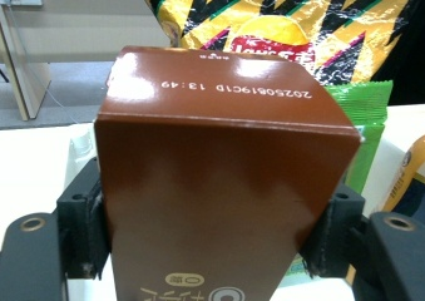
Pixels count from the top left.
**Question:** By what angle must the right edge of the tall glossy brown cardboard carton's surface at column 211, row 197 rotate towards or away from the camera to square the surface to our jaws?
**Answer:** 0°

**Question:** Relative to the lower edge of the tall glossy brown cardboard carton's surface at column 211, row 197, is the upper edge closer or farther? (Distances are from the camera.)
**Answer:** closer

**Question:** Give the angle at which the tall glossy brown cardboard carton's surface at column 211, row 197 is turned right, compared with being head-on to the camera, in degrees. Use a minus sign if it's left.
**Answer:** 8

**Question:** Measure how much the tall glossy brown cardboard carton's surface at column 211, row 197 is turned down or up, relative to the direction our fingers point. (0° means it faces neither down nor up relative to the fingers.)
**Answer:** down by 19°

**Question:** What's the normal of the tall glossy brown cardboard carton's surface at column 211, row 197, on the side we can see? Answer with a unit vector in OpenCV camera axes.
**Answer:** x=0.11, y=0.59, z=-0.80

